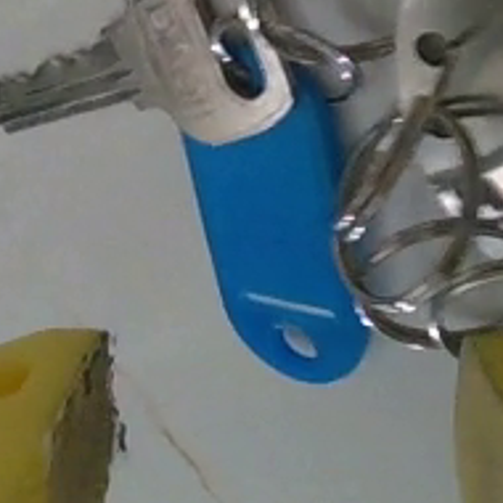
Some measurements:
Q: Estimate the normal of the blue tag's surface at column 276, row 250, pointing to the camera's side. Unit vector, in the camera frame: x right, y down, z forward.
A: [-0.42, 0.59, -0.70]
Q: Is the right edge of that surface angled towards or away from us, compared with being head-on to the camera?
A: towards
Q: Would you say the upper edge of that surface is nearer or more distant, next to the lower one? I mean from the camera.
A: nearer
